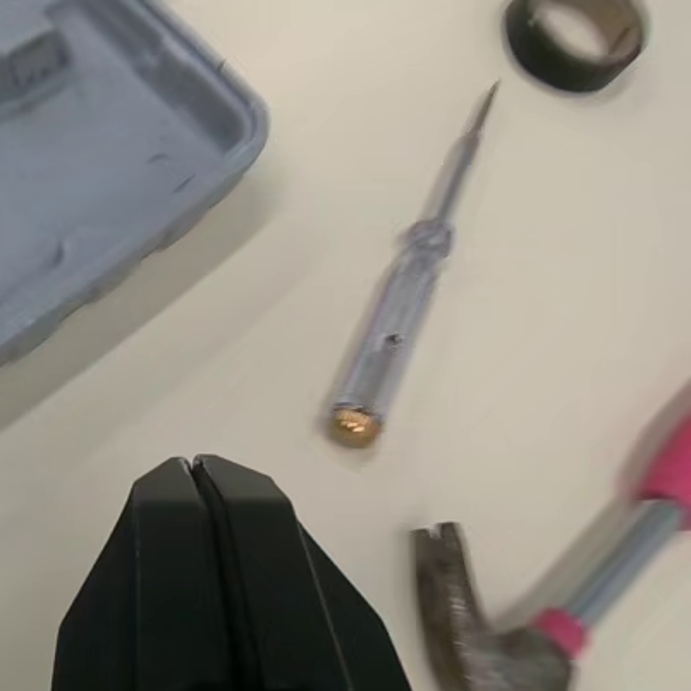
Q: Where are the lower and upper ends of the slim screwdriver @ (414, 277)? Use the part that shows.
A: (346, 445) and (492, 82)
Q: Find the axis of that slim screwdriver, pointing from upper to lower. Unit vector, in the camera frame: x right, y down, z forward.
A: (-0.31, 0.75, -0.58)
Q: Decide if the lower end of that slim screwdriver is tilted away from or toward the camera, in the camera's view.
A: toward
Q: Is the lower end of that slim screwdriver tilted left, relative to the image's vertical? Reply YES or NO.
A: YES
